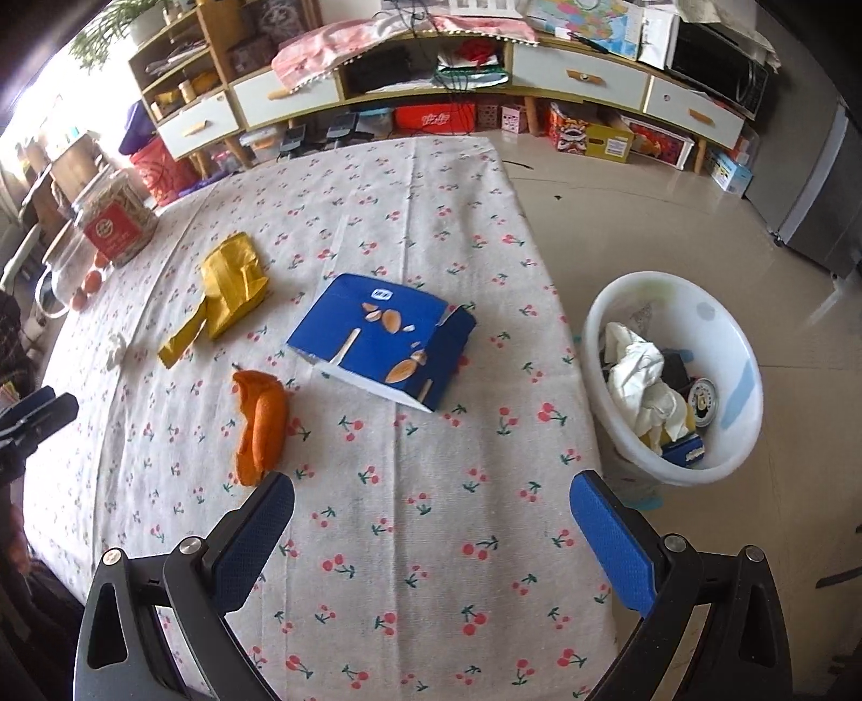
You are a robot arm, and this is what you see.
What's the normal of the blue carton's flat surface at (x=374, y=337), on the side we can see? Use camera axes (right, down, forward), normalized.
[-0.11, -0.55, -0.83]
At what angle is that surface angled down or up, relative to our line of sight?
37 degrees up
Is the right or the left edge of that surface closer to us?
Right
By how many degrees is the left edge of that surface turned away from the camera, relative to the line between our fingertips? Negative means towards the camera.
6
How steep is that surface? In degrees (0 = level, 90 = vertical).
5 degrees
